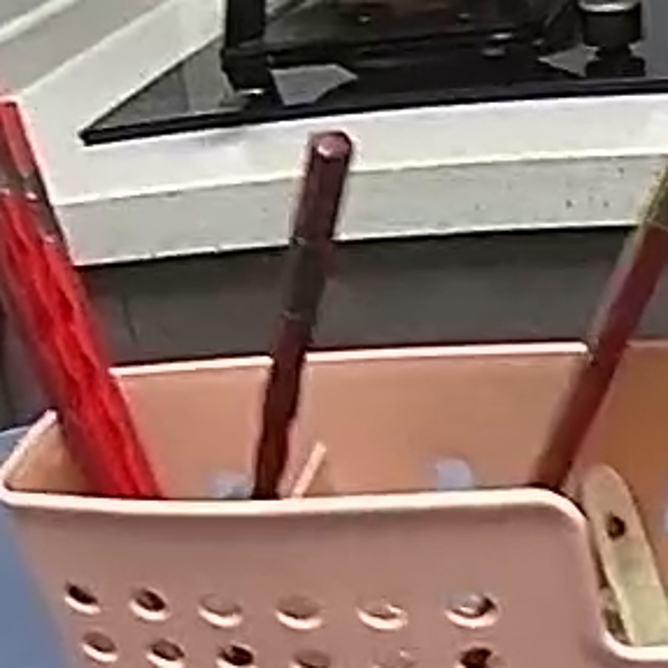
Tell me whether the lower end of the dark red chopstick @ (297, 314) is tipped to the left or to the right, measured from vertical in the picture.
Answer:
Left
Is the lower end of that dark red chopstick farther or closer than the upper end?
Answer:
Farther
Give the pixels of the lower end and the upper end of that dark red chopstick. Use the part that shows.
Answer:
(264, 499) and (336, 129)
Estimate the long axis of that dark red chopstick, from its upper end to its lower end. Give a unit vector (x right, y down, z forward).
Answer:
x=-0.15, y=0.71, z=0.69
